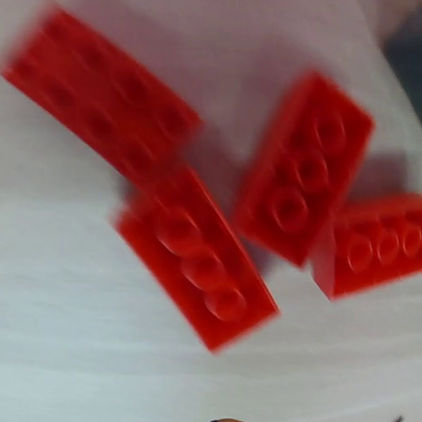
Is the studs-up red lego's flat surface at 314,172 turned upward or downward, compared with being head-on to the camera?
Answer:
downward
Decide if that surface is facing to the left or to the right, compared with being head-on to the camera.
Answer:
to the right
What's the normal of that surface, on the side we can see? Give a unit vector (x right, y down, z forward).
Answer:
(0.11, 0.25, -0.96)
